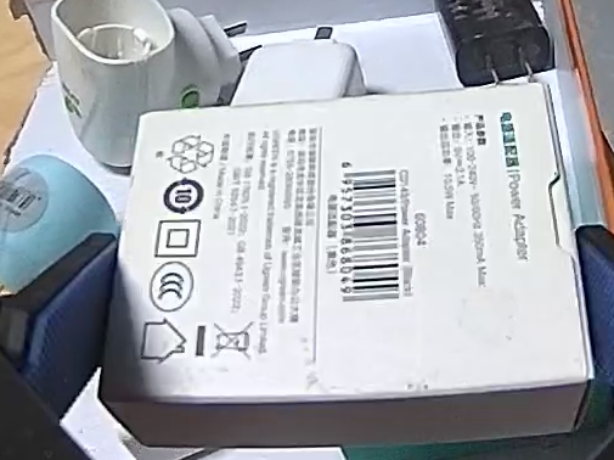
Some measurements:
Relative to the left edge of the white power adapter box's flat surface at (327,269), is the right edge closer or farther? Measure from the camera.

closer

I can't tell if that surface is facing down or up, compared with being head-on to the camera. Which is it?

up

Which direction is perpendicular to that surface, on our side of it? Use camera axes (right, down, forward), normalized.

x=-0.14, y=-0.54, z=-0.83

